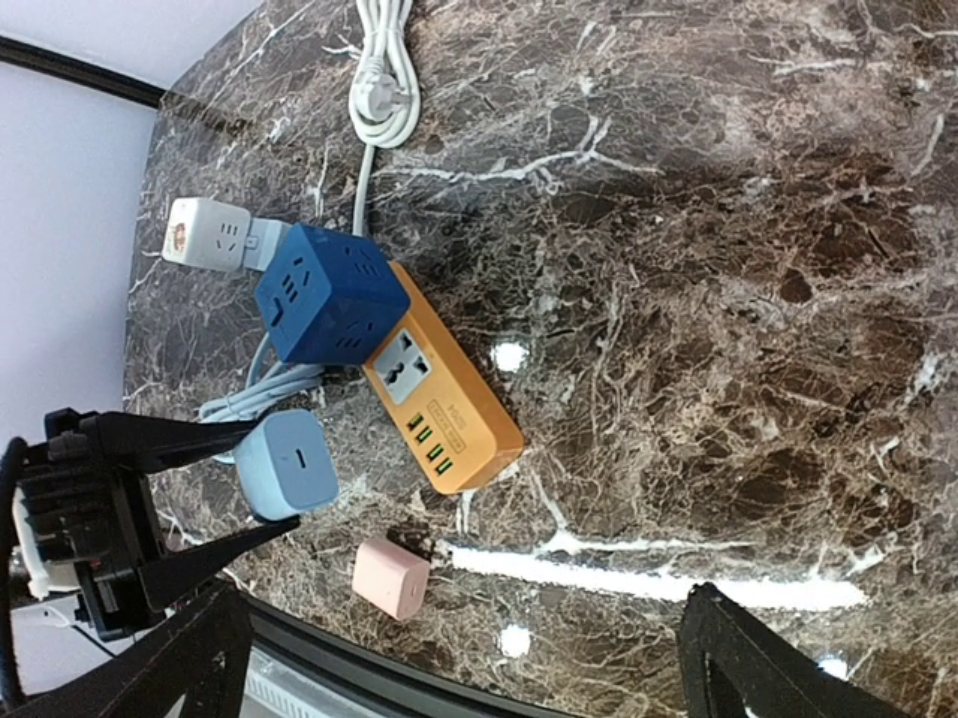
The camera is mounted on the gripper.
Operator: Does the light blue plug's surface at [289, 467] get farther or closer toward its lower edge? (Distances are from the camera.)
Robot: closer
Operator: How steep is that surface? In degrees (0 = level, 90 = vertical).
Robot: 78 degrees
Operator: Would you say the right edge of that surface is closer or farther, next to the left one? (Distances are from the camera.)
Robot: farther
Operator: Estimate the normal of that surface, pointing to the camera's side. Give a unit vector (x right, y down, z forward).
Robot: x=0.67, y=-0.40, z=-0.63
